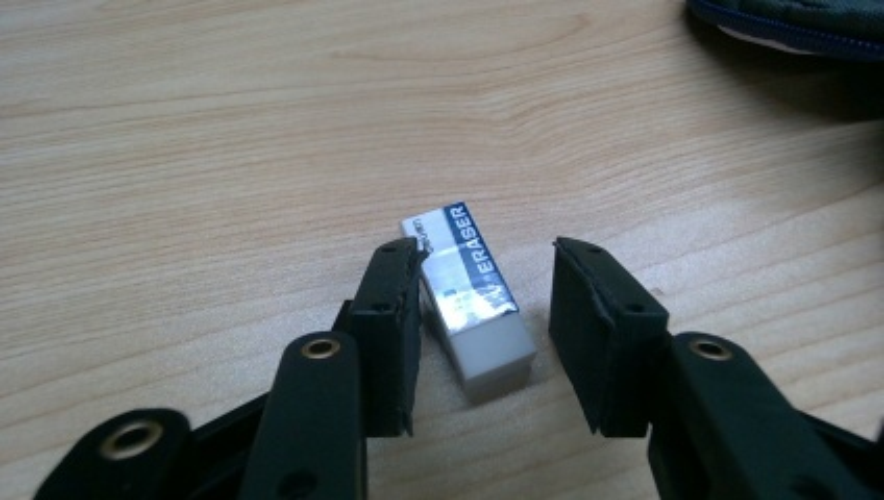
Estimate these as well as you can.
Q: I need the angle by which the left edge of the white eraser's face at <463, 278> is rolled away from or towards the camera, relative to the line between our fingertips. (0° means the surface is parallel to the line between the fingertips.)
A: Away by 1 degree.
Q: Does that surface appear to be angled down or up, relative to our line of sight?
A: Up.
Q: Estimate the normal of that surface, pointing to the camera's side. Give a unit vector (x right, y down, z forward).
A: [-0.02, -0.49, -0.87]
